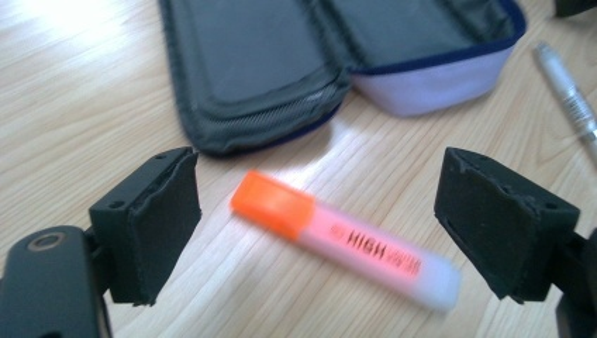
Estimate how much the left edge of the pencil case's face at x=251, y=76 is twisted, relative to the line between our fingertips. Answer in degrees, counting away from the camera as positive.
7
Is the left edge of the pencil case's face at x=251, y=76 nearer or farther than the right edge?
Farther
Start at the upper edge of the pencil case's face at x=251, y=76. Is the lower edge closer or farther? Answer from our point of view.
Closer
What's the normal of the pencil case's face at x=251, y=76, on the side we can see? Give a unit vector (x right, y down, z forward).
(-0.12, -0.37, -0.92)
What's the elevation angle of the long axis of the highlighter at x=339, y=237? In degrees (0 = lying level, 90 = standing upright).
1°
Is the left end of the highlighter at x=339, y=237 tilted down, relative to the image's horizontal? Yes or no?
No
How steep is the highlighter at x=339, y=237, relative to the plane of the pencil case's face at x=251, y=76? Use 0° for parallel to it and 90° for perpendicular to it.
7°
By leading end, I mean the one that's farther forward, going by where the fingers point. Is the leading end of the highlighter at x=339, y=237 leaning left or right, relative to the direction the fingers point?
Left
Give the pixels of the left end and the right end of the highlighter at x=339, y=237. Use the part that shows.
x=237, y=188 and x=458, y=294
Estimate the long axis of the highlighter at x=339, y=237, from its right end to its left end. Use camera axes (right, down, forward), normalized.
(-0.90, -0.41, 0.14)
